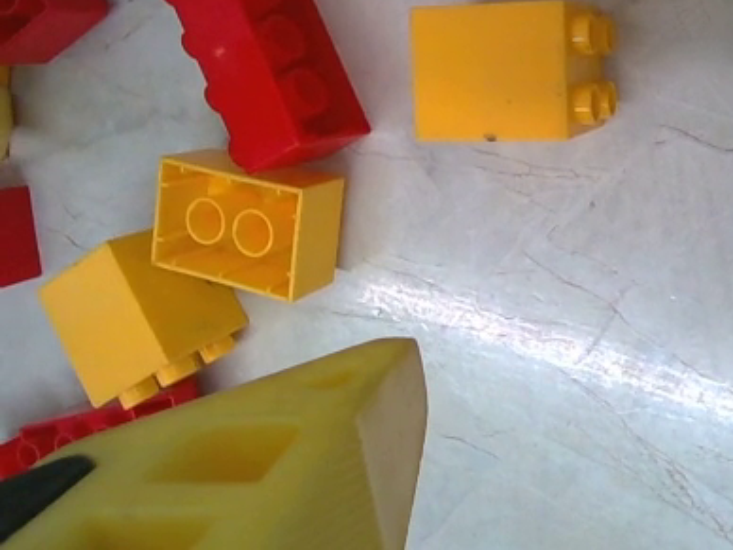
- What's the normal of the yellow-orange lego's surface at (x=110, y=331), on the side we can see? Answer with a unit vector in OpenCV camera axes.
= [-0.50, 0.31, -0.81]
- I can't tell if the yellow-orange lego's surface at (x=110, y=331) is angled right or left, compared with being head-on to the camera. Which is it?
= left
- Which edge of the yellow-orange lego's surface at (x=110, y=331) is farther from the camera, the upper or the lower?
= lower
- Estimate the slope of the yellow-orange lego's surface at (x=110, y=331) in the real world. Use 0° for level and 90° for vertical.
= 3°
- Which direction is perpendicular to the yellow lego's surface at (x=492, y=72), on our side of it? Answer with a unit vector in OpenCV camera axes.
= [-0.52, 0.26, -0.81]
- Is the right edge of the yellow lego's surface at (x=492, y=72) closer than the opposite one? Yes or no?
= yes
